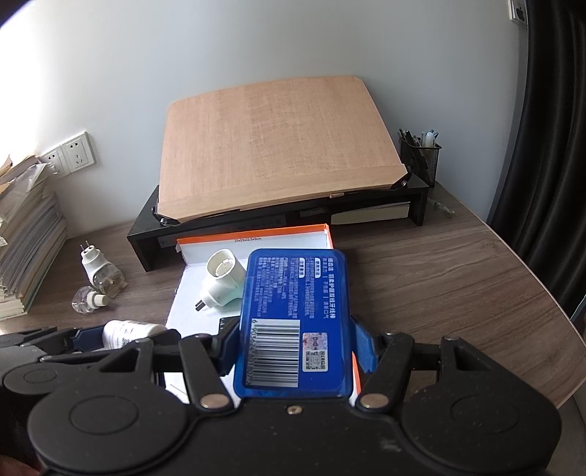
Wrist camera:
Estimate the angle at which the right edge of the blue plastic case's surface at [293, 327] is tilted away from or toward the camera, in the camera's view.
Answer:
Toward by 2 degrees
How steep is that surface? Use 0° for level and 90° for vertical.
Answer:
14 degrees
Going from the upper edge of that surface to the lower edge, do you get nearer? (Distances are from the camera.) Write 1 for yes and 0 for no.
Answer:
1
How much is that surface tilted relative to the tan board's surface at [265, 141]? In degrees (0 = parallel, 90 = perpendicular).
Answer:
21 degrees
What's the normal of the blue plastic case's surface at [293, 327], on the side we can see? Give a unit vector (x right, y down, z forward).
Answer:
x=-0.04, y=-0.64, z=-0.77
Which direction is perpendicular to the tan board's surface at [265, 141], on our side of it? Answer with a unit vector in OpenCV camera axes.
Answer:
x=0.00, y=-0.32, z=-0.95
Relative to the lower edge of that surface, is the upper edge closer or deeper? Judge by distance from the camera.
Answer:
Deeper
